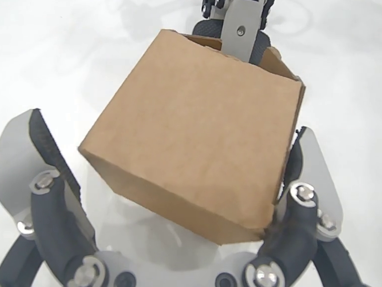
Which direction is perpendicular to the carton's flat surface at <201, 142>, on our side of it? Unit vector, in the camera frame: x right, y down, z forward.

x=0.20, y=-0.38, z=-0.90

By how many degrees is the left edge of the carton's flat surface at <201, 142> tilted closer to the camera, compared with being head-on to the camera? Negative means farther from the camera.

15

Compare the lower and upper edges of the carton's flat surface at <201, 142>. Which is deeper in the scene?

The upper edge

